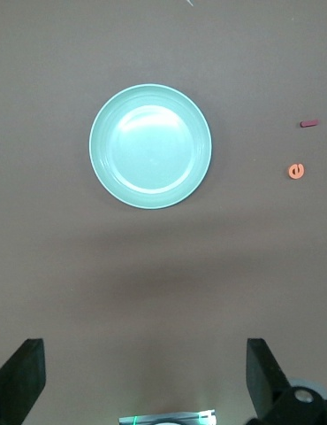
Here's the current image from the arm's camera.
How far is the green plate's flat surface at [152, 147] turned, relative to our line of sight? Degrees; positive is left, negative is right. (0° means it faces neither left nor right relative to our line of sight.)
2
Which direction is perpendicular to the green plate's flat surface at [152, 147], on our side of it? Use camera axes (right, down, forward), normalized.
[0.00, 0.18, -0.98]
